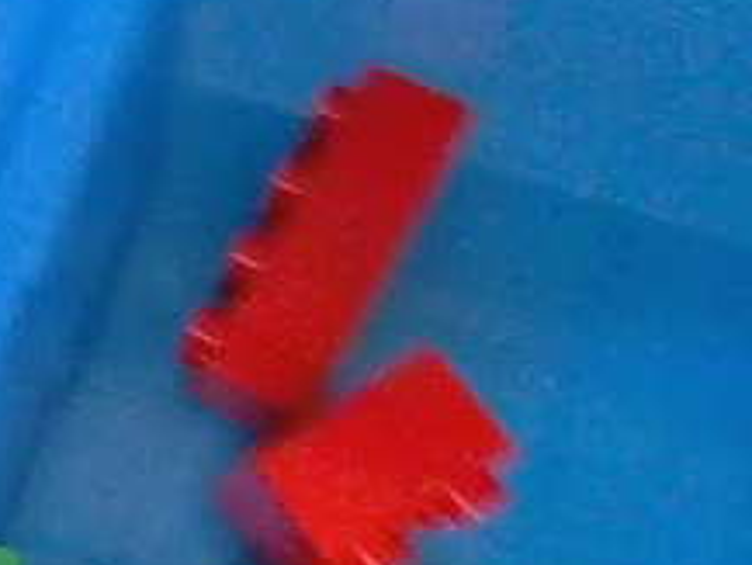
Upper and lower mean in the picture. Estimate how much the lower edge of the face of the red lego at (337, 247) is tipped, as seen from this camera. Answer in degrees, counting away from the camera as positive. -14
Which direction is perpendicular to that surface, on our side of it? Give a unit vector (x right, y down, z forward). x=0.18, y=-0.21, z=-0.96
